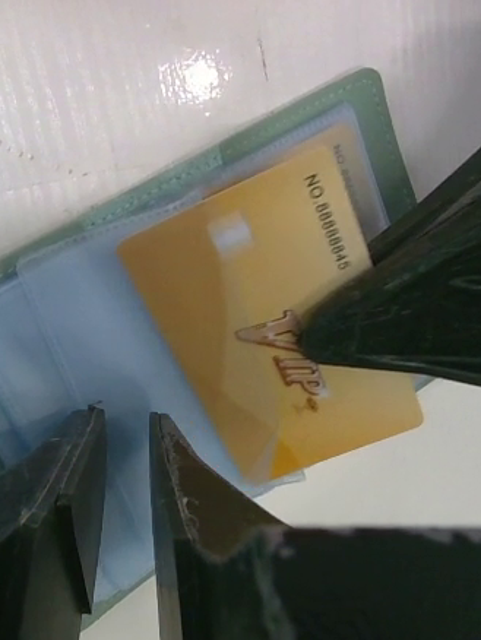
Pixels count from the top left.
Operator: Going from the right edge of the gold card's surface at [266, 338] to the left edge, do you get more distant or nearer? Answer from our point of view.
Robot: Nearer.
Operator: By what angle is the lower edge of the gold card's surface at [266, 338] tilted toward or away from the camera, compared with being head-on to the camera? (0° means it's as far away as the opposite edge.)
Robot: Away from the camera by 18 degrees.
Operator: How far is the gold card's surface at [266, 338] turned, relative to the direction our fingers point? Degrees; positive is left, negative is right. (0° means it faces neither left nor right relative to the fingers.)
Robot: 2
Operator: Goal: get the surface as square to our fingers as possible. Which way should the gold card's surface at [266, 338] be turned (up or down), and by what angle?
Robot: Turn it down by 31 degrees.
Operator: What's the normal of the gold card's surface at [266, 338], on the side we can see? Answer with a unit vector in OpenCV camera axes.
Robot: (0.11, 0.28, -0.95)
